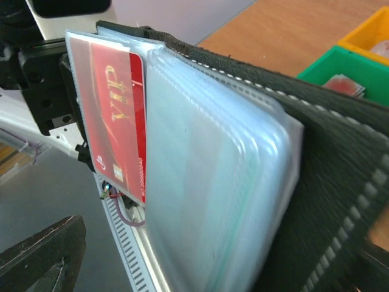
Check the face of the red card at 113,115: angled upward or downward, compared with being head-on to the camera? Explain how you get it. Normal (right, down, forward): x=-0.61, y=0.39, z=-0.69
Result: down
